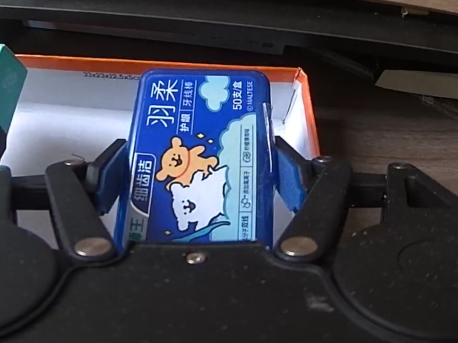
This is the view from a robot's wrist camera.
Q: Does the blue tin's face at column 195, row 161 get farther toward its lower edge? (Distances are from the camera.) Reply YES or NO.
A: NO
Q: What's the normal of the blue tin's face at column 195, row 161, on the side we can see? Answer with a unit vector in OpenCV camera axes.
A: [0.02, -0.29, -0.96]
